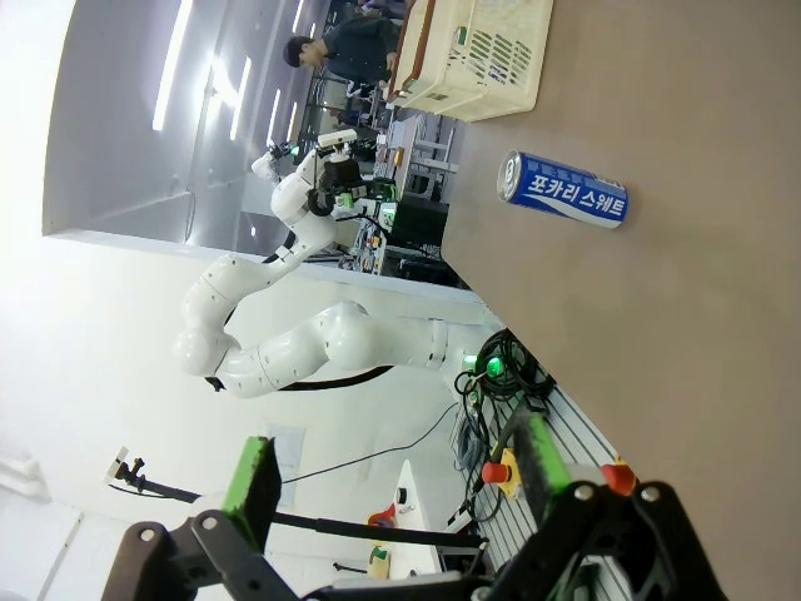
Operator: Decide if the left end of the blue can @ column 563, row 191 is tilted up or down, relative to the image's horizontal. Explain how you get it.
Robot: Ends: left column 499, row 174; right column 627, row 210
Result: Up
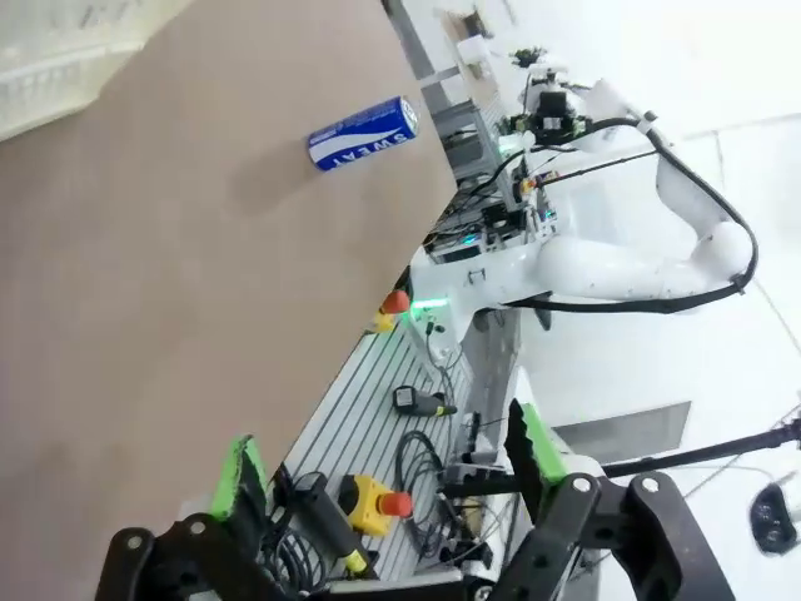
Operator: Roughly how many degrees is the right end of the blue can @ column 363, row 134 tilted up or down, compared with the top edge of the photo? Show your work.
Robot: Ends: right column 416, row 114; left column 310, row 156
Result: 22° up
